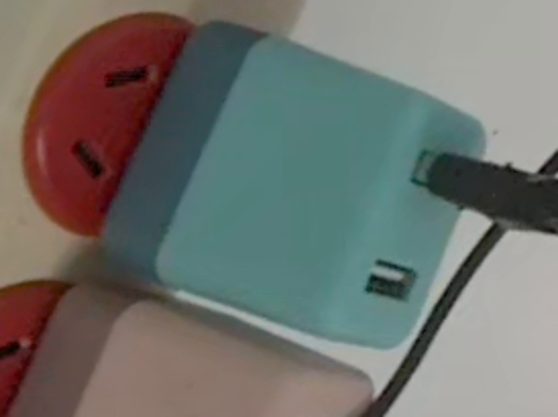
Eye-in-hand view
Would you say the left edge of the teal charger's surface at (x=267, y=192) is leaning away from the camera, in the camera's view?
Yes.
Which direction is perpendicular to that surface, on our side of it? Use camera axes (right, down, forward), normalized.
[-0.53, -0.18, -0.83]
